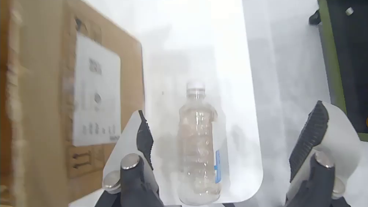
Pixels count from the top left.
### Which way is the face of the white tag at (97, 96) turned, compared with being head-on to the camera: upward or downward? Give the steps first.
Normal (right, down, forward): x=0.96, y=-0.08, z=-0.26
Result: Upward

